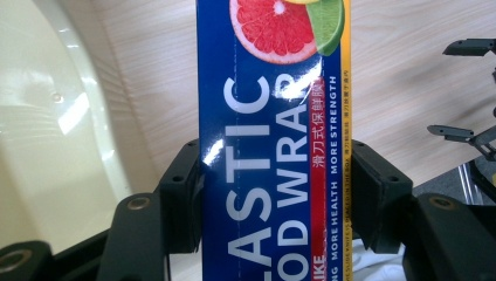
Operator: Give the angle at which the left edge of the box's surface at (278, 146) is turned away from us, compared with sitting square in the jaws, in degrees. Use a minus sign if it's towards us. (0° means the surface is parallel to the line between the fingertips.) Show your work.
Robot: Normal (right, down, forward): x=0.04, y=0.00, z=-1.00
Line between the fingertips: x=1.00, y=0.00, z=0.00
Result: -2
